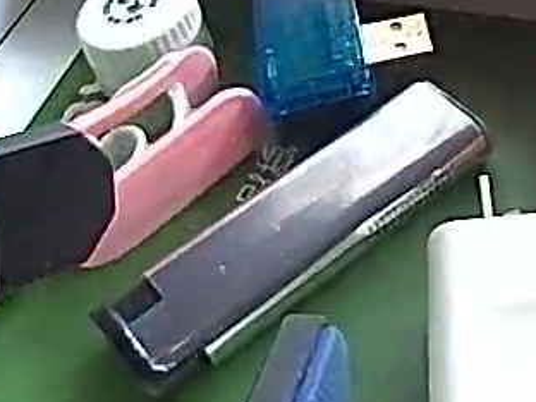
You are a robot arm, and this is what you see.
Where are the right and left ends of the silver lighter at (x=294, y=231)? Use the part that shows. (x=467, y=104) and (x=122, y=358)
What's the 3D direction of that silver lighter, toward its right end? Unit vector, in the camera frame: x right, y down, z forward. (0.80, -0.57, 0.19)
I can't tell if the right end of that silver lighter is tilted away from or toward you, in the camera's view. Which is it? away from me
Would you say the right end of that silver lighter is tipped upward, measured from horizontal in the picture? yes
